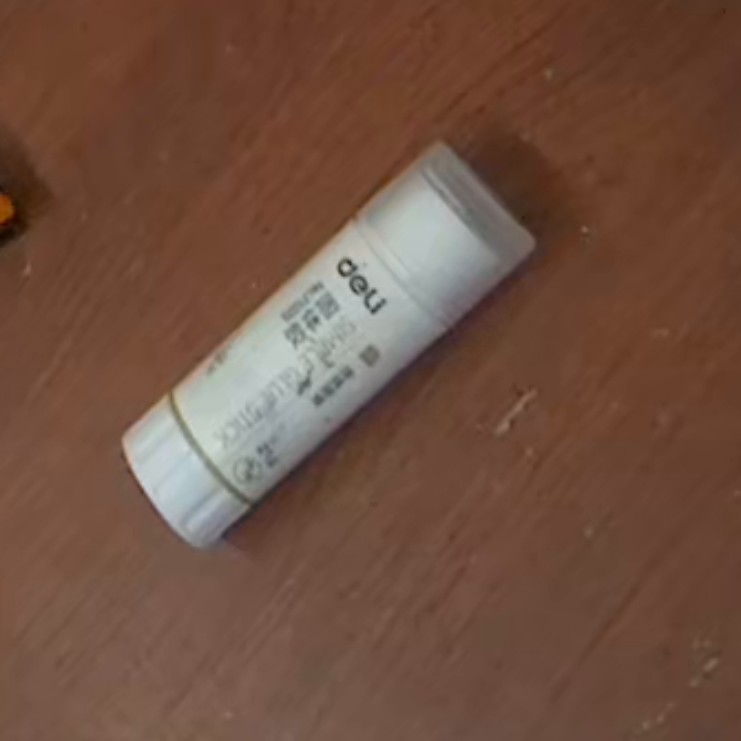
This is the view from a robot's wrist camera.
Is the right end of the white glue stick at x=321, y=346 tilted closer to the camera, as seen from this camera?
Yes
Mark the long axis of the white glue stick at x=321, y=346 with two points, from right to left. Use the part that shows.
x=488, y=189 and x=154, y=502
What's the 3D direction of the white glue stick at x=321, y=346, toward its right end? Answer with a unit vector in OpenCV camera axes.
x=0.74, y=-0.65, z=-0.17
